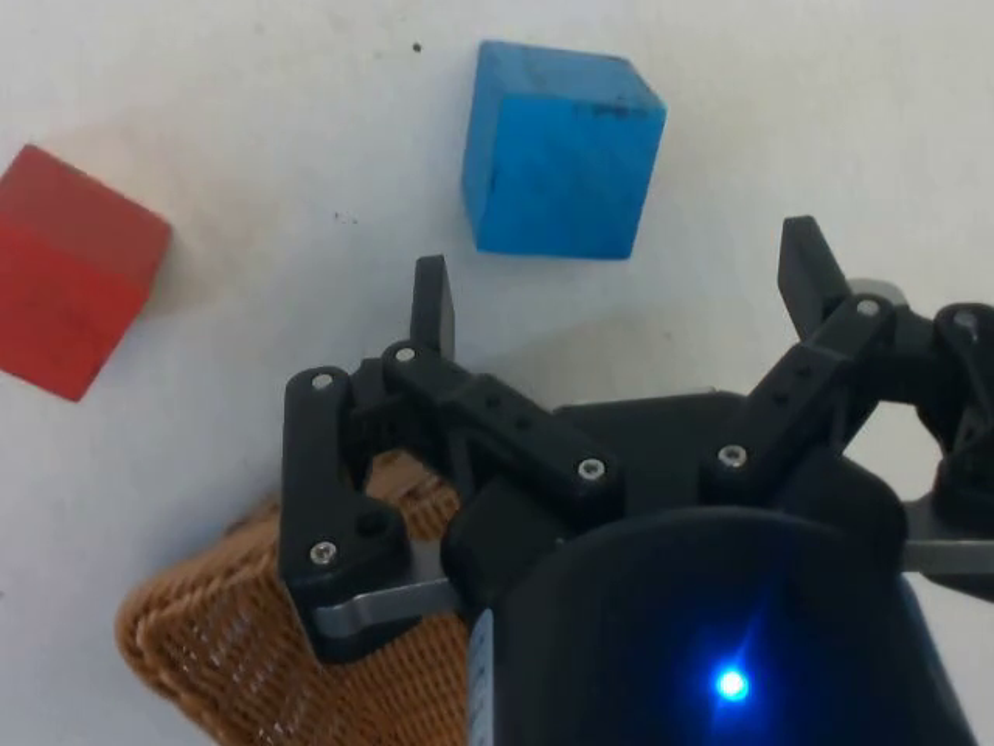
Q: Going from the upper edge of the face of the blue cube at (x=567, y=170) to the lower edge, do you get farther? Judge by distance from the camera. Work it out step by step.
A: Normal (right, down, forward): x=0.12, y=0.61, z=-0.78
Result: yes
